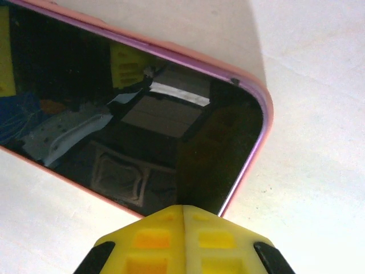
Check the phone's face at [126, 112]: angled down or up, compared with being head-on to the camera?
Down

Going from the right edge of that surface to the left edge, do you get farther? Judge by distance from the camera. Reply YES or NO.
YES

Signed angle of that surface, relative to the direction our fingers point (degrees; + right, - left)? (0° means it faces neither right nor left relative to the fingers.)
-15

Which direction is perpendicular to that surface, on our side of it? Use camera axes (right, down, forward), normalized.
(-0.27, 0.34, -0.90)

